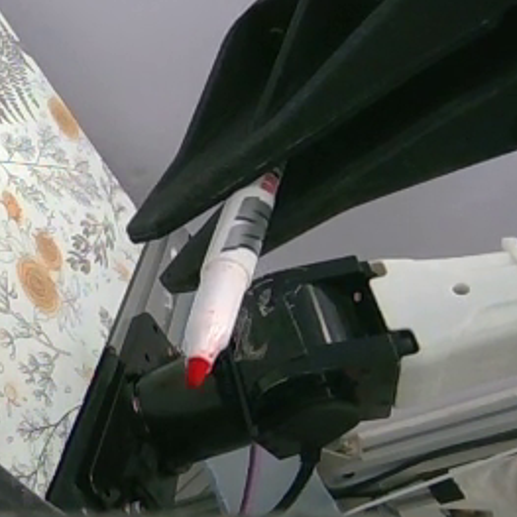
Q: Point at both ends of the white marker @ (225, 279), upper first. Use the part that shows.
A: (260, 168) and (191, 386)
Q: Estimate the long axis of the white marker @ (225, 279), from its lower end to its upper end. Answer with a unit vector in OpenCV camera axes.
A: [0.14, -0.56, 0.82]
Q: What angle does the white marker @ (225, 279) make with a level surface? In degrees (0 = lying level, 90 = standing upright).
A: 11°
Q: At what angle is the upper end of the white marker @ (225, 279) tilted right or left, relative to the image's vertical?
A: 18° right
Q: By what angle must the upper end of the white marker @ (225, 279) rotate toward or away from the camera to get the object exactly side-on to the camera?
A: turn it 54° toward the camera
